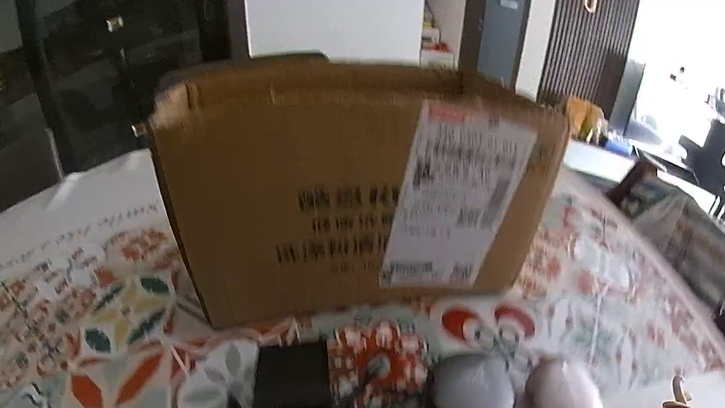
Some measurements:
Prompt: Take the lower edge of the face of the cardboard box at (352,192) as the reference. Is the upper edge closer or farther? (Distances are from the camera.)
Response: closer

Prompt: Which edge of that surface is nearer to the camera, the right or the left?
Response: left

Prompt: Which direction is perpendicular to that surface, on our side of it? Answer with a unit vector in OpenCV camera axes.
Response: [0.24, 0.49, -0.84]

